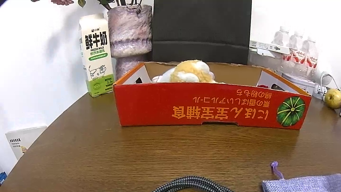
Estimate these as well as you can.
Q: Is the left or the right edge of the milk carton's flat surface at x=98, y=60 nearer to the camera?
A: Left
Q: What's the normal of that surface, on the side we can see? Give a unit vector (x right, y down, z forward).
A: (0.56, 0.24, -0.79)
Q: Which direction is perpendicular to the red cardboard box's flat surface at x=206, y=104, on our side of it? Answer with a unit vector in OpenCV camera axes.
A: (-0.05, 0.38, -0.92)
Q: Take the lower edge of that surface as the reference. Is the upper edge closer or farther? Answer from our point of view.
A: Closer
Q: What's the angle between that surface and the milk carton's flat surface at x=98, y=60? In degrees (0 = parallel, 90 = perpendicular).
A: 37°
